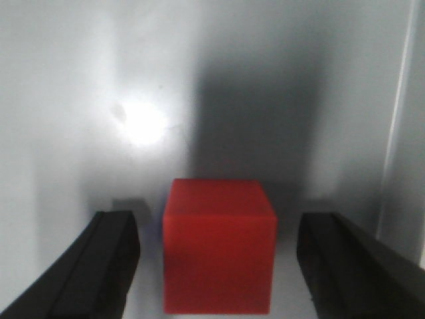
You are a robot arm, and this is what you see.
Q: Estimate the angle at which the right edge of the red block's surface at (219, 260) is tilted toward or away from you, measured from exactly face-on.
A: Away from me by 1°.
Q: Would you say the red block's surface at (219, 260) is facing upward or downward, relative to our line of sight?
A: Downward.
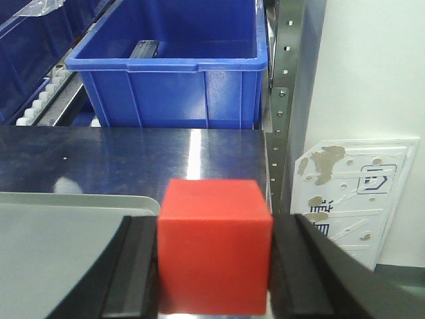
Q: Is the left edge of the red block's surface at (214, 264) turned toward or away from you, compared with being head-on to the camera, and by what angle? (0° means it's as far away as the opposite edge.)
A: Toward me by 5°.
